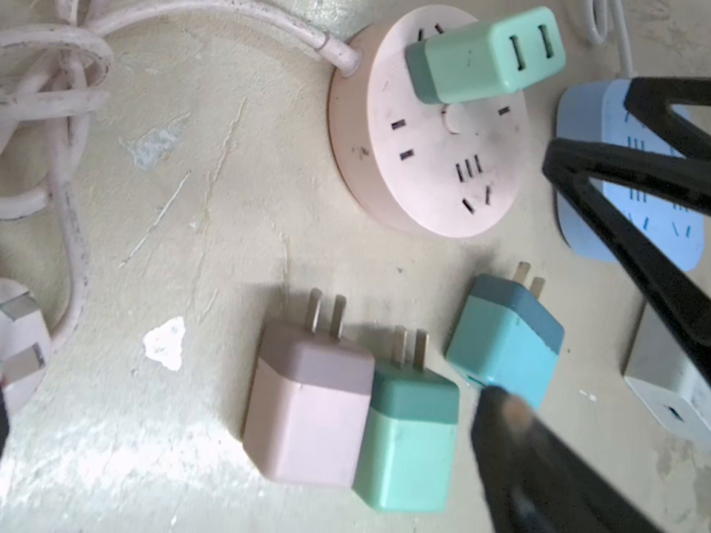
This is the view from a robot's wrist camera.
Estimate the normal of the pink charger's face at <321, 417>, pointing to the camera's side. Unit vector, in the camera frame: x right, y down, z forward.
[0.58, 0.17, -0.79]
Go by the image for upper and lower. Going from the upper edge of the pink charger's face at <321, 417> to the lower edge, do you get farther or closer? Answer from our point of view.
Farther
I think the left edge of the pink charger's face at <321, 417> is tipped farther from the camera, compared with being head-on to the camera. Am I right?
No
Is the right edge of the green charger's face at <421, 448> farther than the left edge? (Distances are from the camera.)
Yes
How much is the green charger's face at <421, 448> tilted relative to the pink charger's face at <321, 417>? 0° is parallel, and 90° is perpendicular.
1°
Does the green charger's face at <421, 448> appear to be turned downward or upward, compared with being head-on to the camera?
Downward
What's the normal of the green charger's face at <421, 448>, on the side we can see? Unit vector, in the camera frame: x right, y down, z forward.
[0.60, 0.17, -0.78]
